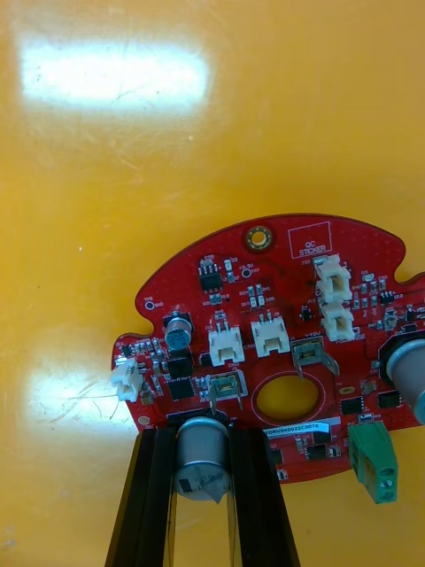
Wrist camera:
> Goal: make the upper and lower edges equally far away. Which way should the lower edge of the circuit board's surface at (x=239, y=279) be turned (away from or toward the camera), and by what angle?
Turn it 21° toward the camera.
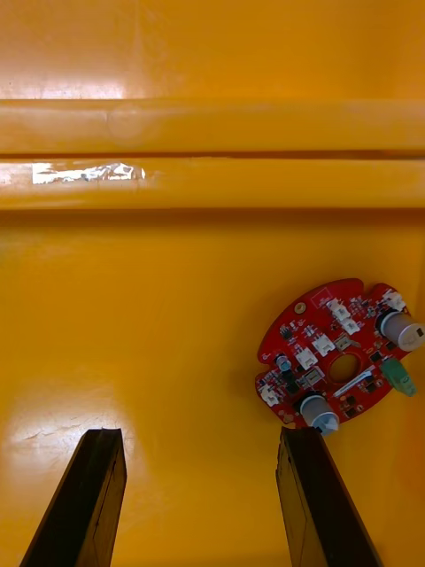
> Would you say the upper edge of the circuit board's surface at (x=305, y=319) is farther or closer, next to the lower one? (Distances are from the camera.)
Closer.
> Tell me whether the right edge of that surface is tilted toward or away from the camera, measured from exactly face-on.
Away.
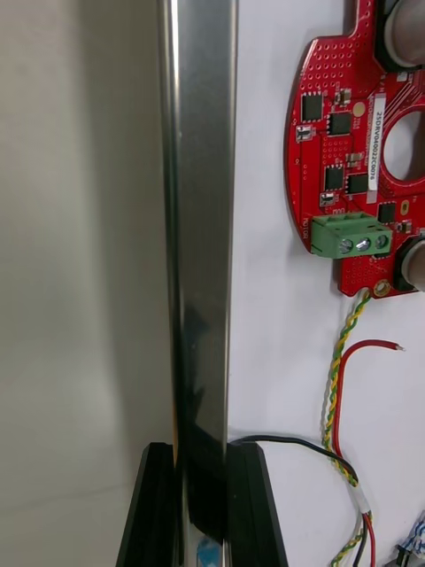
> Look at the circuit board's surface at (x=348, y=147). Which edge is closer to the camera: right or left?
Left.
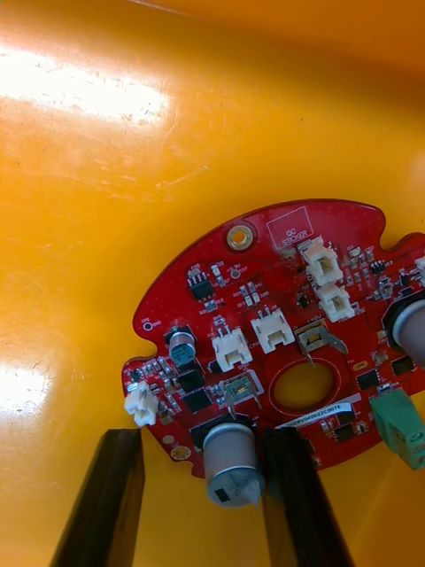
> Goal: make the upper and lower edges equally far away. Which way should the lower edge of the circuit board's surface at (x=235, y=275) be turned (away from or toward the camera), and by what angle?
Turn it 24° toward the camera.
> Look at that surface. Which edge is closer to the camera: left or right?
Left.
